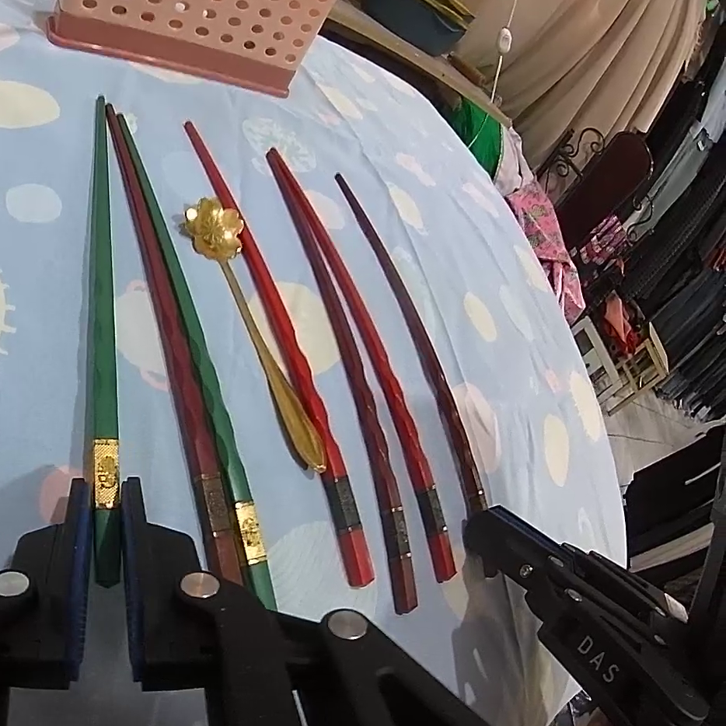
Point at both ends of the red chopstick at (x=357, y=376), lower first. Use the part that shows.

(x=405, y=612) and (x=269, y=149)

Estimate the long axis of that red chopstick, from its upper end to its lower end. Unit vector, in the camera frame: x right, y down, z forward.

x=0.29, y=0.87, z=-0.39

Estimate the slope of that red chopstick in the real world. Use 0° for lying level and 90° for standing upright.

1 deg

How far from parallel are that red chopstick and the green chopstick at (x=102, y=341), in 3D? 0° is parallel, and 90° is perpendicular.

3 deg

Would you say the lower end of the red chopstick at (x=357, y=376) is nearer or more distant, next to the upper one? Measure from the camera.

nearer

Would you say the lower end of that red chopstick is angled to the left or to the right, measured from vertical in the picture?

right

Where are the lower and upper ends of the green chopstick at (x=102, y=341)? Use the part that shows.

(x=106, y=586) and (x=99, y=96)

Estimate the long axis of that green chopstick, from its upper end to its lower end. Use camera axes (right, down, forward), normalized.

x=0.28, y=0.85, z=-0.44

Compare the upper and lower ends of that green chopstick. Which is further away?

upper

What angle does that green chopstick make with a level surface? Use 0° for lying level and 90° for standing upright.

2 deg

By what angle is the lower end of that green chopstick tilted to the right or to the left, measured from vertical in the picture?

right by 1 deg

